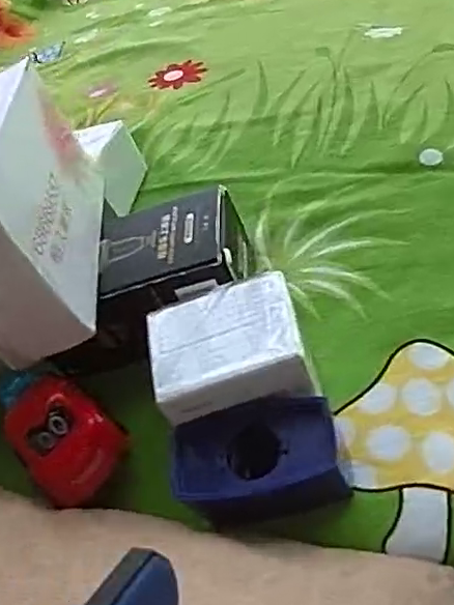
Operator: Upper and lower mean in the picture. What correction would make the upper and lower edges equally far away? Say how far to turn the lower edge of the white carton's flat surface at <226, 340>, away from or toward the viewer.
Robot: Turn it 36 degrees away from the viewer.
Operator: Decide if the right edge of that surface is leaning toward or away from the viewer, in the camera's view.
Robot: Toward.
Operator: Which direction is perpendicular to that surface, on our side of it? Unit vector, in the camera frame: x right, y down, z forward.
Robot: [-0.29, -0.60, -0.74]
